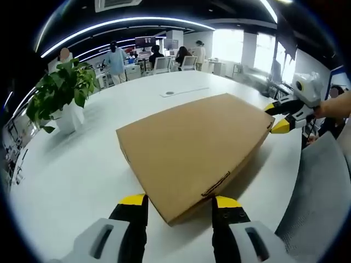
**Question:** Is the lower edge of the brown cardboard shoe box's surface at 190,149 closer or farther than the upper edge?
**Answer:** closer

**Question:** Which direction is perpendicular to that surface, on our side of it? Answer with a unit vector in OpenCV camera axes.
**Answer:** x=-0.03, y=-0.78, z=-0.63

